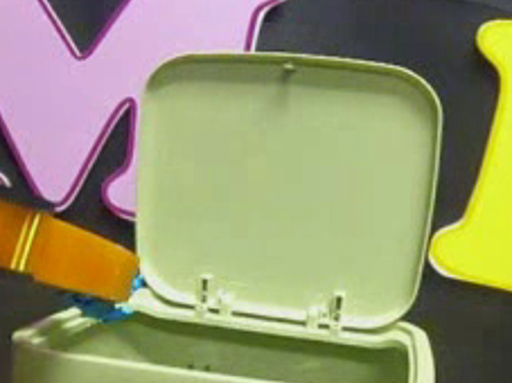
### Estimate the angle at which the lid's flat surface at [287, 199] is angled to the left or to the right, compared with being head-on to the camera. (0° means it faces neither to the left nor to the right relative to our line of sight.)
left by 11 deg

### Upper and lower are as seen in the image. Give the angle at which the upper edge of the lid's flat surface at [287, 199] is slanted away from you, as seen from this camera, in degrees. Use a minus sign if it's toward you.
-4

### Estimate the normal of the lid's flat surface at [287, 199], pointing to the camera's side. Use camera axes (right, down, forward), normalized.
[-0.22, 0.07, -0.97]

